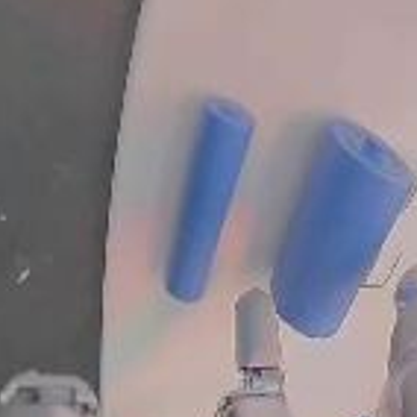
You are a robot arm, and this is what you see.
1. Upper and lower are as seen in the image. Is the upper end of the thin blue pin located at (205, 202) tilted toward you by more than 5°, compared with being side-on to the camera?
yes
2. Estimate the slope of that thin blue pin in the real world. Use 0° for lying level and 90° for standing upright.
0°
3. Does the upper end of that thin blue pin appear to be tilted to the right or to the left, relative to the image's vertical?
right
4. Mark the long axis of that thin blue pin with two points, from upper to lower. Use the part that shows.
(235, 104) and (179, 300)
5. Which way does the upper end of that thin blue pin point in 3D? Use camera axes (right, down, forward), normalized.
[0.29, -0.84, -0.47]
